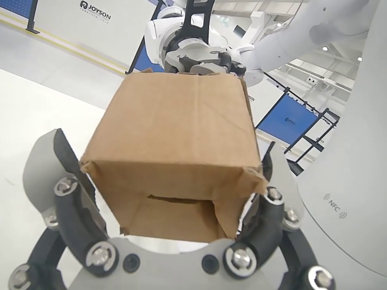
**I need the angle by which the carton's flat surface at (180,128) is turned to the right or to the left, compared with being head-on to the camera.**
to the right by 1°

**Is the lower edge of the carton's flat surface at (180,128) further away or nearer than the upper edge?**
nearer

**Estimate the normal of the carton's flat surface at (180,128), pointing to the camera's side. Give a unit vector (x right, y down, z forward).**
(0.07, -0.60, -0.80)

